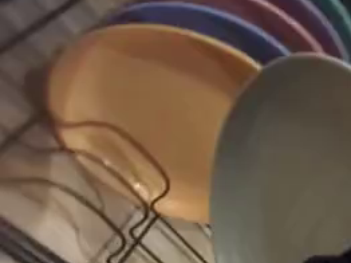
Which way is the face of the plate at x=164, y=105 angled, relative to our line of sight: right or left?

left

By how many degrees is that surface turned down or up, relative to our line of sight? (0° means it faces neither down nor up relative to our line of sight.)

down by 33 degrees

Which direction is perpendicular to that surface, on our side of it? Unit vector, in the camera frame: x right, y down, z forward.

[-0.27, 0.56, -0.78]

